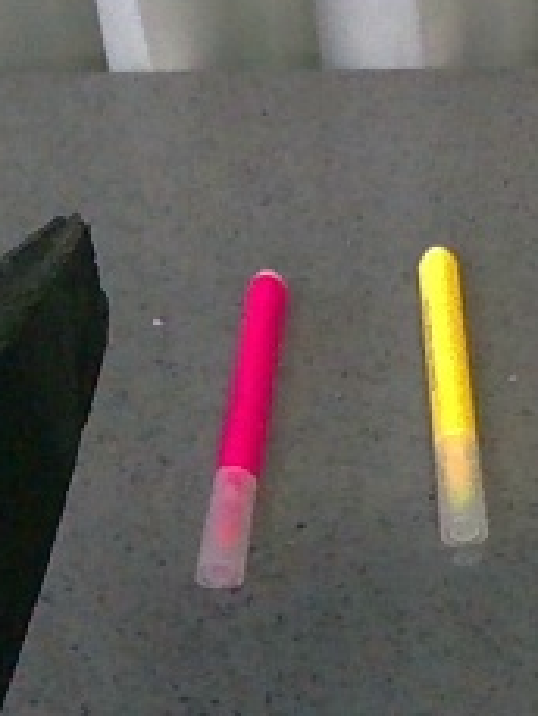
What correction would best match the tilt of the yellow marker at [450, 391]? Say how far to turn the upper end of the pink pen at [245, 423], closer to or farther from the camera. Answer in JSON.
{"turn": "farther", "degrees": 1}
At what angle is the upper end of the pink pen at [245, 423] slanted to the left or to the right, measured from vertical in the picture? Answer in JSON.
{"direction": "right", "degrees": 10}
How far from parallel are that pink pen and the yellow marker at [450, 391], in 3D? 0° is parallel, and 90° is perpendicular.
4 deg
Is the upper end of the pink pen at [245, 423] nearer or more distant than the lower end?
more distant
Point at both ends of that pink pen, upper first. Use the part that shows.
[271, 271] and [217, 587]
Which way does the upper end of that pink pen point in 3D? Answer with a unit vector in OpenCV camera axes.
x=0.11, y=-0.75, z=0.66
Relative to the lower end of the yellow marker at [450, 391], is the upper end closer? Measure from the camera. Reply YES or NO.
NO
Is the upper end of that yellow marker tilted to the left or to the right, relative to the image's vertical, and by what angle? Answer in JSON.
{"direction": "left", "degrees": 5}
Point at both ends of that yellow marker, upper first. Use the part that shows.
[437, 248] and [464, 544]
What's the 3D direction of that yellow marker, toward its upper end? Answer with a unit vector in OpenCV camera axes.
x=0.03, y=-0.74, z=0.67
